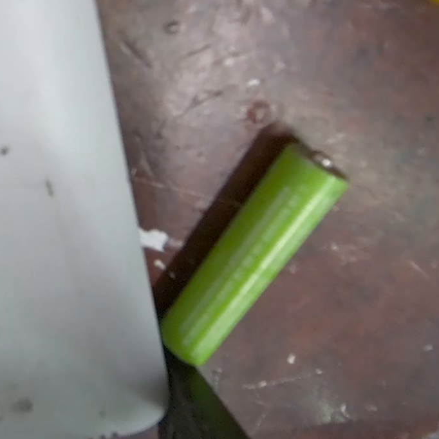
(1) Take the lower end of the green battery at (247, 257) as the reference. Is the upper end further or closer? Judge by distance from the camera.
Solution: Closer
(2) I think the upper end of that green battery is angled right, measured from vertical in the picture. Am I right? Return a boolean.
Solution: True
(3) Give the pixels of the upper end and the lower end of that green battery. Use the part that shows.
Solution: (322, 154) and (175, 356)
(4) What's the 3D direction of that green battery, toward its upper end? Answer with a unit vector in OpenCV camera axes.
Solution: [0.53, -0.77, -0.35]
